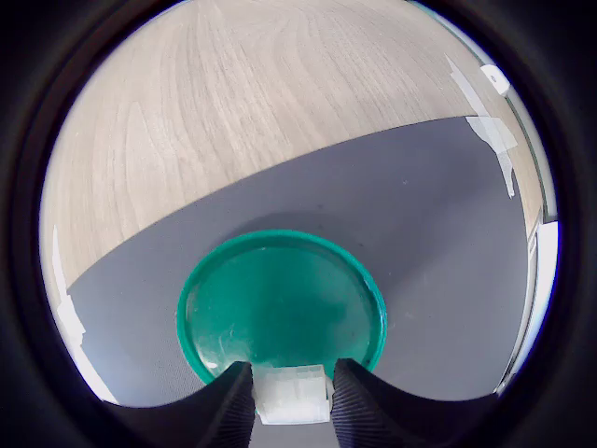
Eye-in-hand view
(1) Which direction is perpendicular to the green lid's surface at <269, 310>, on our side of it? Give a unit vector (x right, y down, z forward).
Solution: x=0.08, y=-0.05, z=-1.00
